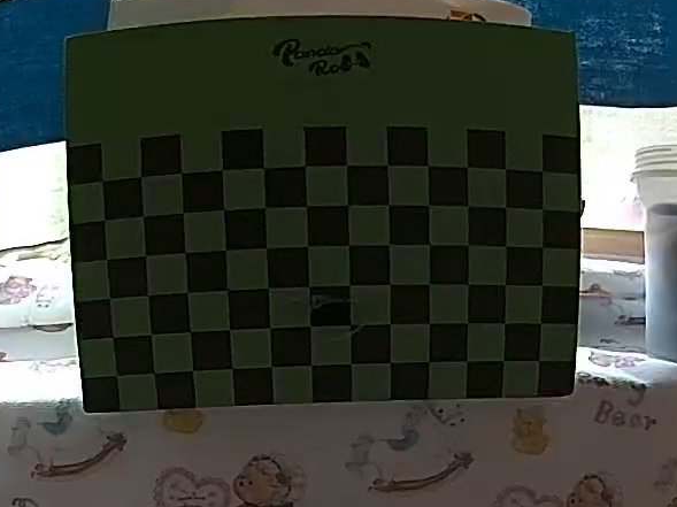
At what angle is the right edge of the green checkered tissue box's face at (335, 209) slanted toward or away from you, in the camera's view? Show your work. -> Normal (right, down, forward): x=0.07, y=0.05, z=-1.00
Result: 4° away
